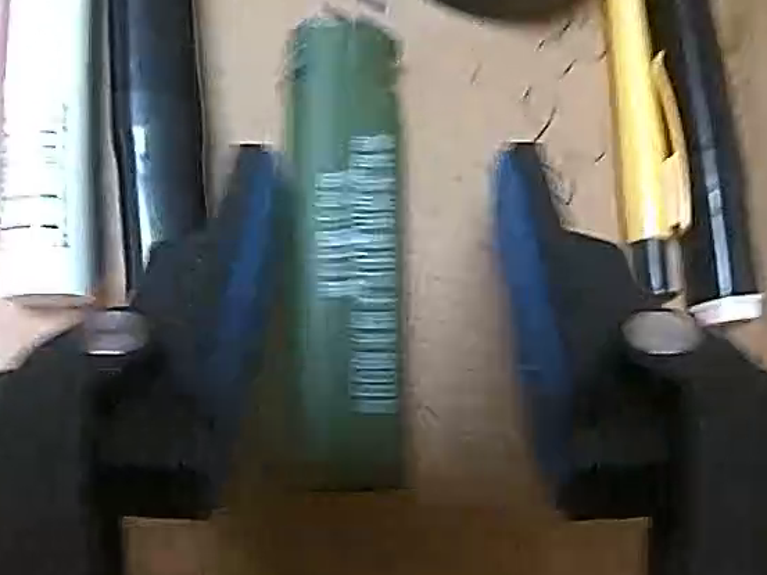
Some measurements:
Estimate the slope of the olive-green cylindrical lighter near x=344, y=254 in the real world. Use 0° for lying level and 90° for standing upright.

2 degrees

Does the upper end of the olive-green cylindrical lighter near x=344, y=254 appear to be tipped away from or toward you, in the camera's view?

Away

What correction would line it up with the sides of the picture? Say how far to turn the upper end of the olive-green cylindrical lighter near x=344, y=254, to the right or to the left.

0 degrees

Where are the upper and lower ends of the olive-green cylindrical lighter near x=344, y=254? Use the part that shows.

x=345, y=14 and x=344, y=491

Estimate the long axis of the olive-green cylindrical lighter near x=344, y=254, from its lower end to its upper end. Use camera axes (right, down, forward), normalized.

[-0.01, -0.99, 0.14]

